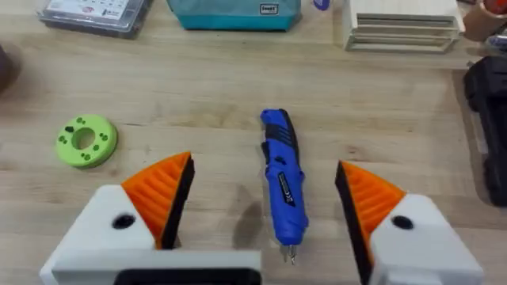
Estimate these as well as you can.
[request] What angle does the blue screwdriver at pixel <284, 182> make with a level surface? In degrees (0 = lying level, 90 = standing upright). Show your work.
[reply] Ends: lower <292, 264>; upper <276, 108>
Axis, upper to lower (right, down, forward): (0.06, 0.92, -0.40)
Up: (-0.03, -0.36, -0.93)
Result: 2 degrees
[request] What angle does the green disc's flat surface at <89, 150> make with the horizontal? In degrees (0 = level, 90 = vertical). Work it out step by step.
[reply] Normal (right, down, forward): (-0.03, -0.35, -0.94)
Up: (-0.03, -0.36, -0.93)
Result: 1 degree
